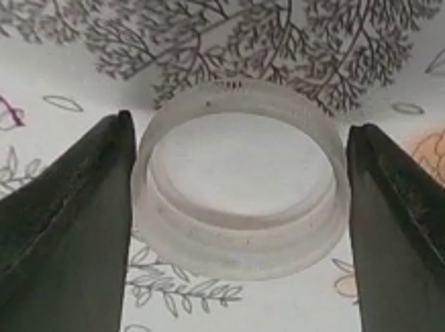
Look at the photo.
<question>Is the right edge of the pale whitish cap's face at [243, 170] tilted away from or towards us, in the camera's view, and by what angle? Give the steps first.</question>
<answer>Normal (right, down, forward): (-0.05, 0.65, -0.76)
Result: 2 degrees towards.</answer>
